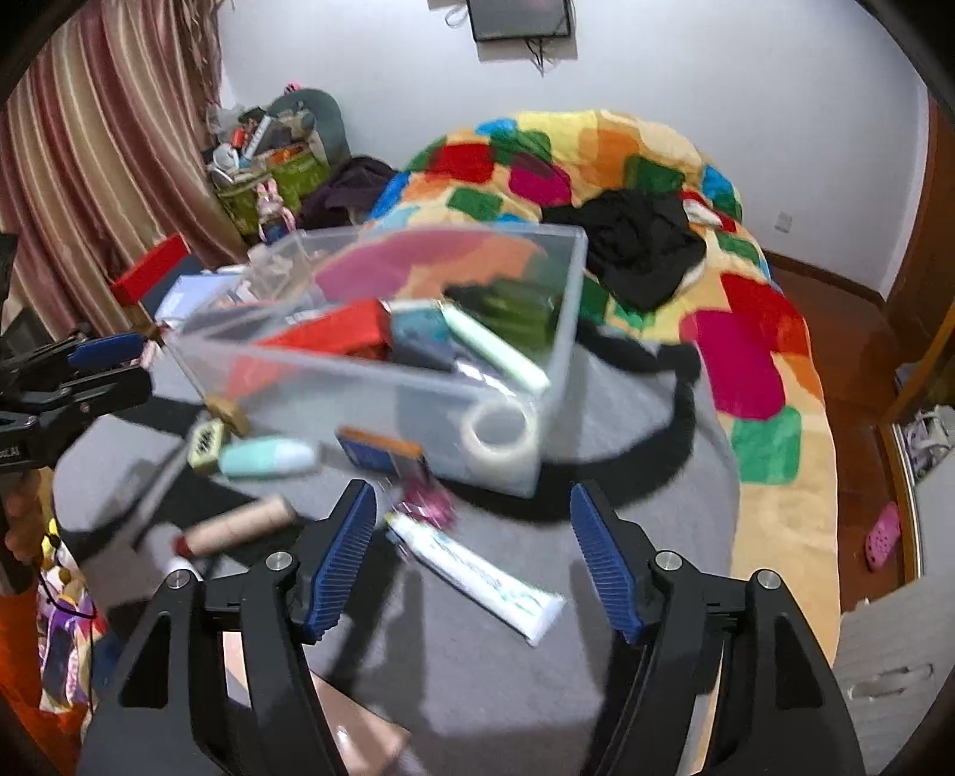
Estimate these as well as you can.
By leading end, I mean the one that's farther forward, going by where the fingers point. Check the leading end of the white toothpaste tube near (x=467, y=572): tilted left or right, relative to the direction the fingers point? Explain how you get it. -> Ends: left (x=387, y=514); right (x=551, y=624)
Axis, right to left (right, down, forward): x=-0.82, y=-0.42, z=0.40
Fingers: x=-0.02, y=-0.23, z=0.97
Result: Left
